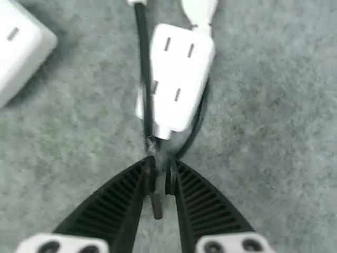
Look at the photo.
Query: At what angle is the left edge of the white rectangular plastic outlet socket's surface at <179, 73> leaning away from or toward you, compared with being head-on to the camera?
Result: 0 degrees
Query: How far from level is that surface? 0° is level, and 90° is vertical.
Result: 17 degrees
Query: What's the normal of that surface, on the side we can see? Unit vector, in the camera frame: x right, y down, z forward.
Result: [-0.05, 0.09, -0.99]
